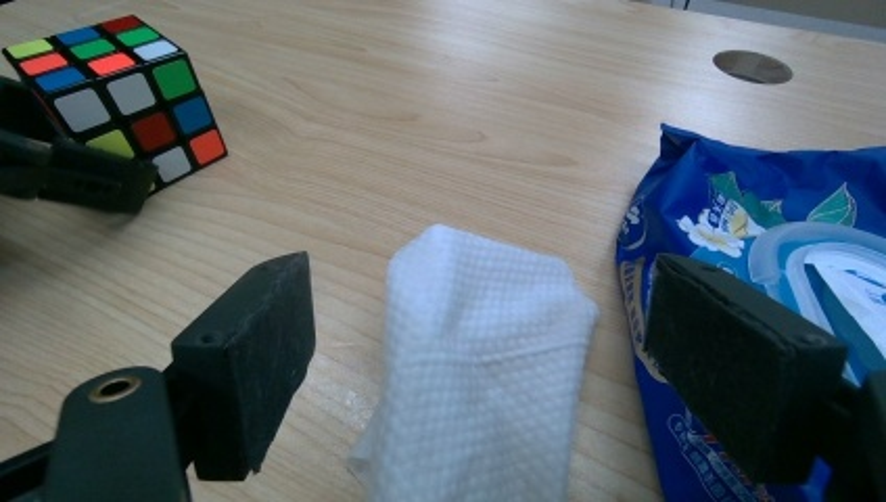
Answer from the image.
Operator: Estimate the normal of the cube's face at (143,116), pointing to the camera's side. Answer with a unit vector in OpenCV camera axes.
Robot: x=0.73, y=0.50, z=-0.46
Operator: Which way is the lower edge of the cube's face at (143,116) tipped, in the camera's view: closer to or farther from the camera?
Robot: Farther
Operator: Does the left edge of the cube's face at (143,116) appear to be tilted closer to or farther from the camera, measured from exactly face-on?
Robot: Closer
